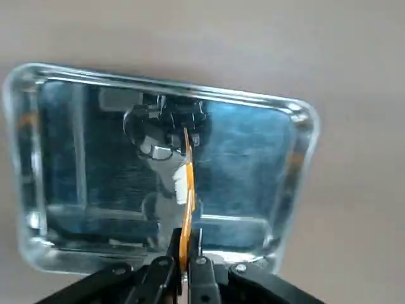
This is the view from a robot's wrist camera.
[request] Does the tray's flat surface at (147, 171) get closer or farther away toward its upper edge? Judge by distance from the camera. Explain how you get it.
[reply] Normal (right, down, forward): [0.05, 0.31, -0.95]
Result: Closer
